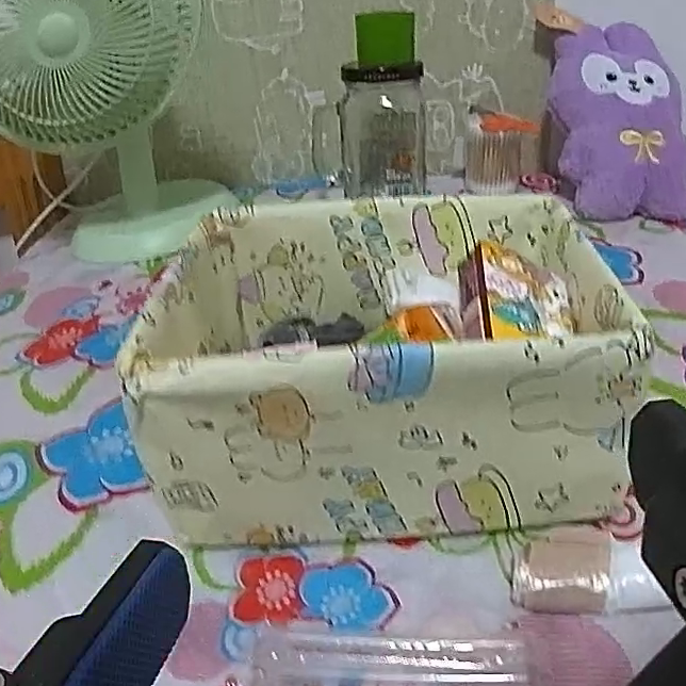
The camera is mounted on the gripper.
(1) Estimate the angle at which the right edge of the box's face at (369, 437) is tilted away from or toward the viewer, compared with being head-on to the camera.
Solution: 3 degrees away from the viewer.
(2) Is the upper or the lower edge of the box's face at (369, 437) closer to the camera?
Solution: The upper edge.
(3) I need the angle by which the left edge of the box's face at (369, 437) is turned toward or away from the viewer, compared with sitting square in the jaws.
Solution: 8 degrees toward the viewer.
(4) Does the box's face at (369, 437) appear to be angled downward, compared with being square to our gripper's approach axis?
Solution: Yes.
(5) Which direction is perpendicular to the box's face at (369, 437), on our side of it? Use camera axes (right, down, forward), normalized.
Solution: x=0.00, y=0.54, z=-0.84
